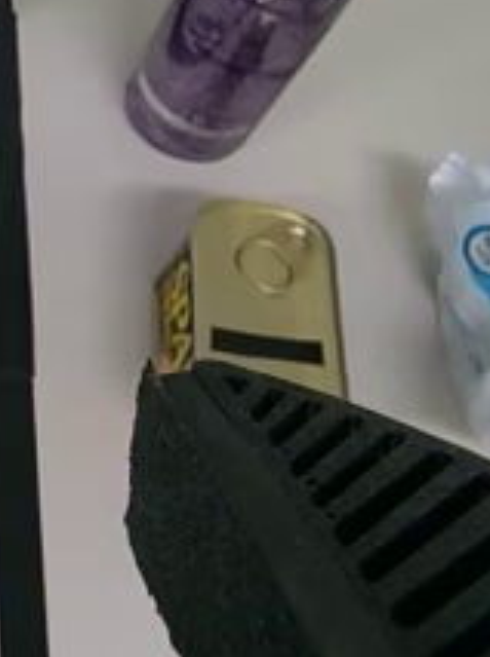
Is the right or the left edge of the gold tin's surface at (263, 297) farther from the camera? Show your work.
Normal (right, down, forward): x=0.38, y=-0.39, z=-0.84
Result: The right edge
